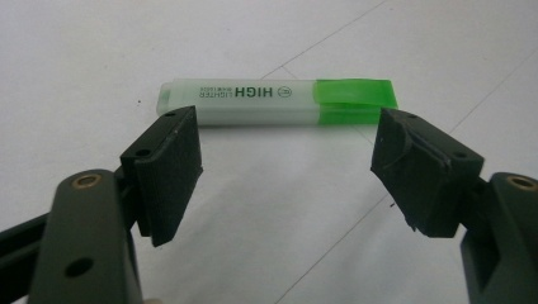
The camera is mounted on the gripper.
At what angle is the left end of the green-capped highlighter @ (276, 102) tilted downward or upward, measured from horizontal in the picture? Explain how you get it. Ends: left (157, 100); right (396, 105)
Result: 1 degree up
